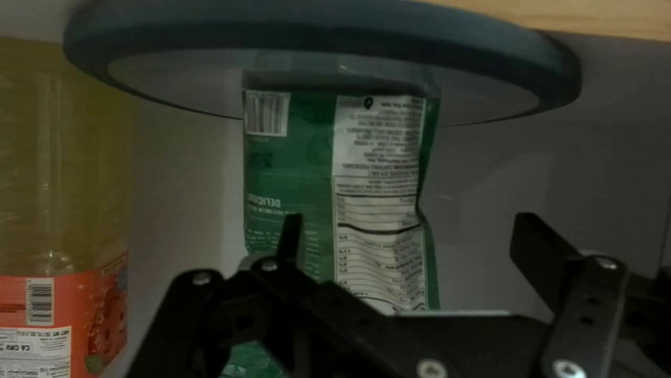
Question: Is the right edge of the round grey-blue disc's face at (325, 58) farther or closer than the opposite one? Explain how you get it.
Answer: Normal (right, down, forward): x=-0.08, y=1.00, z=0.05
Result: Closer

